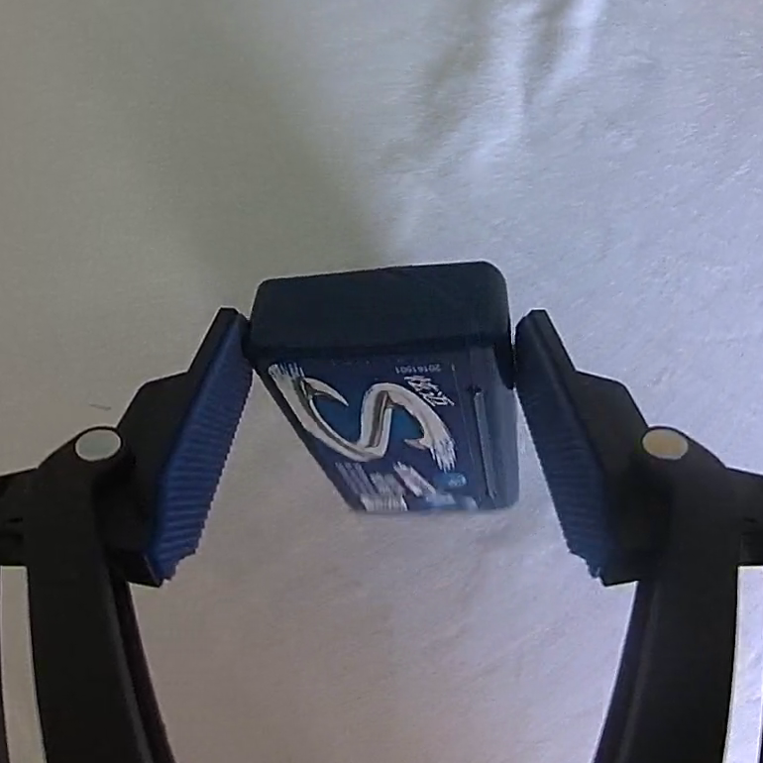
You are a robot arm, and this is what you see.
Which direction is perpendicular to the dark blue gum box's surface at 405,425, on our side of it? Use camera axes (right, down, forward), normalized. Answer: [-0.09, 0.81, -0.57]
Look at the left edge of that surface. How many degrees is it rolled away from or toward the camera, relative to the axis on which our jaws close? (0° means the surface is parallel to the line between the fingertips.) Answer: 5° away from the camera
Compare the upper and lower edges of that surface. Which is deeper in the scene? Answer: the lower edge
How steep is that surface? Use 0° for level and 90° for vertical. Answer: 51°
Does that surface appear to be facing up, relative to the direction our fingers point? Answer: no
